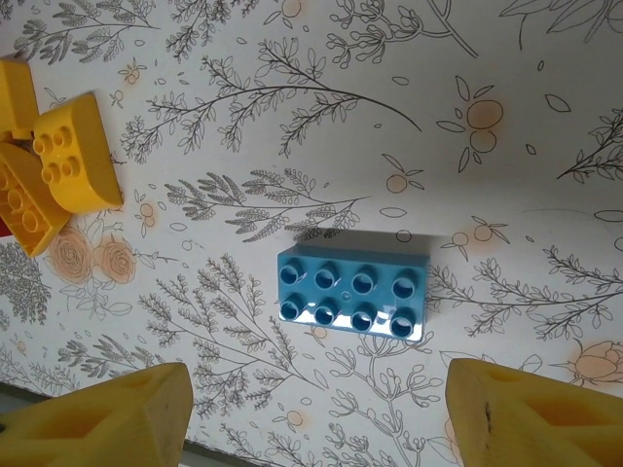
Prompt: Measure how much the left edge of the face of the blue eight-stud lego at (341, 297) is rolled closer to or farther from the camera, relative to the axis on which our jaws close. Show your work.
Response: Normal (right, down, forward): (-0.36, 0.18, -0.91)
Line between the fingertips: (1.00, -0.02, -0.01)
Result: Farther from the camera by 21°.

